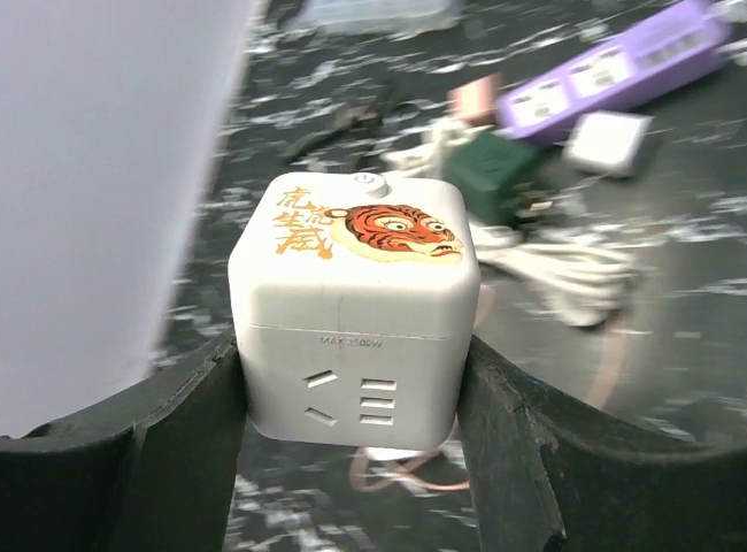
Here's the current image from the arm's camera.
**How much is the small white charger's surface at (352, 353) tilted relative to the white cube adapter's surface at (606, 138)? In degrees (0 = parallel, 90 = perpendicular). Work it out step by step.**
Normal (right, down, forward): [-0.07, 0.50, -0.86]
Other normal: [-0.57, -0.21, -0.79]
Result: 52 degrees

